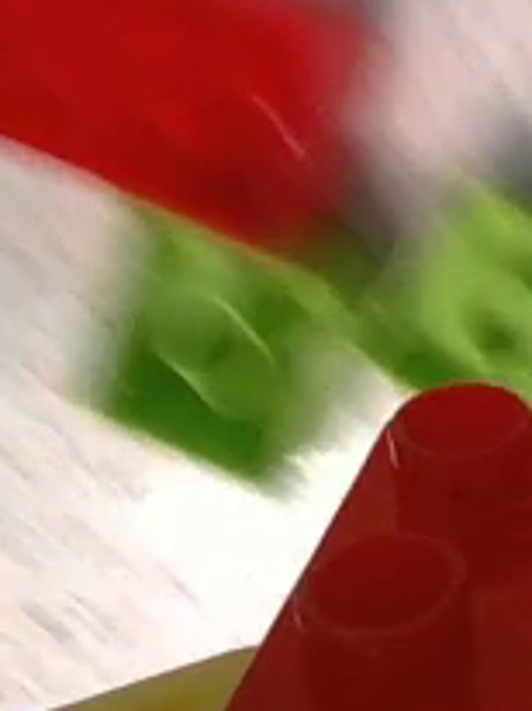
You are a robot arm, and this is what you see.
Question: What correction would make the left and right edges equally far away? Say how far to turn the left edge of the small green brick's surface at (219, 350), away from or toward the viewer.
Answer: Turn it 29° toward the viewer.

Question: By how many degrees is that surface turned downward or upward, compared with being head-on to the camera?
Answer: 18° downward.

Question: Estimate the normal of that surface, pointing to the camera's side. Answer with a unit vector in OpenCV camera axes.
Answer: (-0.44, 0.29, -0.85)

